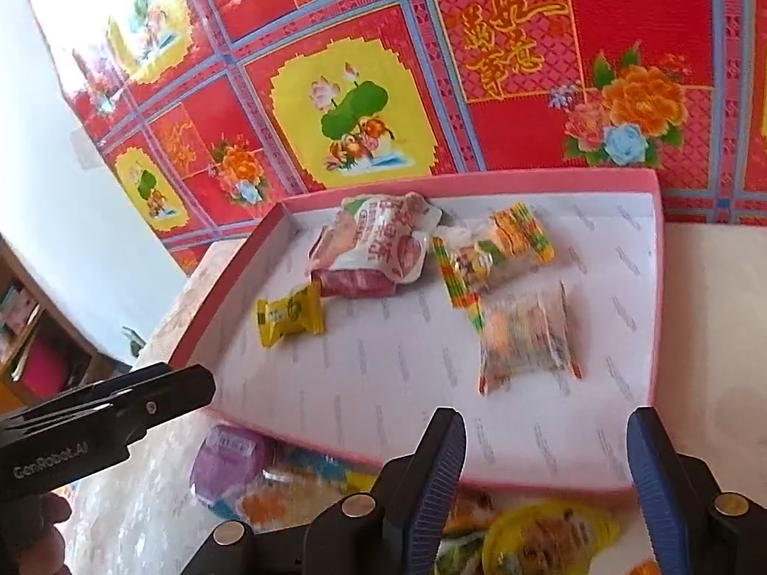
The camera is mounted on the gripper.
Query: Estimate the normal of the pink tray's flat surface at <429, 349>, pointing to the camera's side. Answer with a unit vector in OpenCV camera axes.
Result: [-0.43, -0.64, -0.63]
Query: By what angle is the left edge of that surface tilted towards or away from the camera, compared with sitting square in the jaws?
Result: 10 degrees away from the camera.
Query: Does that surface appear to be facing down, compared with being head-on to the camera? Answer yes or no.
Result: No.
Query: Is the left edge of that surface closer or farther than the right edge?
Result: Farther.
